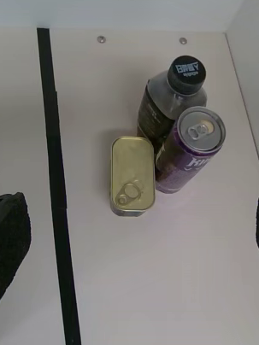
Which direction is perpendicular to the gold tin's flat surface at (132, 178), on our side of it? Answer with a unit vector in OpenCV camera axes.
(0.11, -0.30, -0.95)
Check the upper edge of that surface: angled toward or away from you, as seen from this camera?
Away.
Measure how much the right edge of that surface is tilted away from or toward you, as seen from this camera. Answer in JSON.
{"direction": "away", "degrees": 7}
